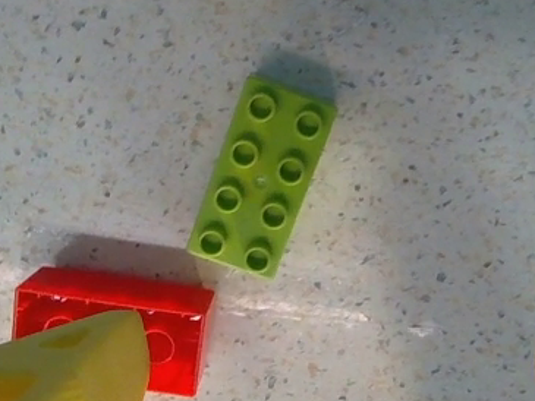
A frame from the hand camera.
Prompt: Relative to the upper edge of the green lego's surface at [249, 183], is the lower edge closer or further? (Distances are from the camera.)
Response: Further.

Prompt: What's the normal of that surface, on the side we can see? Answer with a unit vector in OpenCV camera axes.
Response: [-0.09, 0.25, -0.96]

